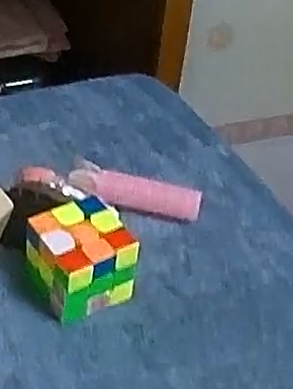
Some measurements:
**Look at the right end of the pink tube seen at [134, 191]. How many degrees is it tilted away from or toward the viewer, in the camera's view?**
4 degrees away

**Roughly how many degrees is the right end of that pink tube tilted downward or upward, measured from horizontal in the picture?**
16 degrees down

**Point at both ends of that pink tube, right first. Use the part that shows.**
[199, 210] and [69, 174]

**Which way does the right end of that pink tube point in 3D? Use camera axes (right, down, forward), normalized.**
(0.96, 0.26, 0.08)

